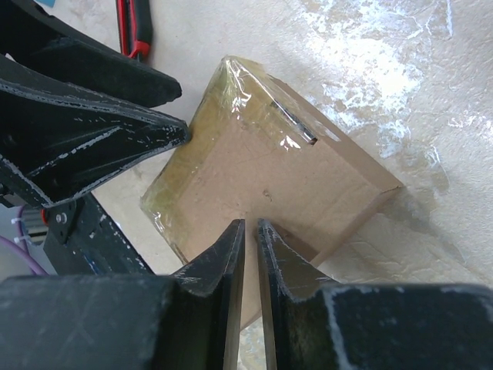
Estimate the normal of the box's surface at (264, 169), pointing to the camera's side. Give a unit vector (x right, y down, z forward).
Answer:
[-0.57, 0.03, -0.82]
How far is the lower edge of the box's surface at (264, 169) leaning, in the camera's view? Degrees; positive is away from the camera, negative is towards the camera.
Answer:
0
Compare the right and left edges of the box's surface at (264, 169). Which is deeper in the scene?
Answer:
left
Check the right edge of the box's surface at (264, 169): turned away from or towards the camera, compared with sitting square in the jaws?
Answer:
towards
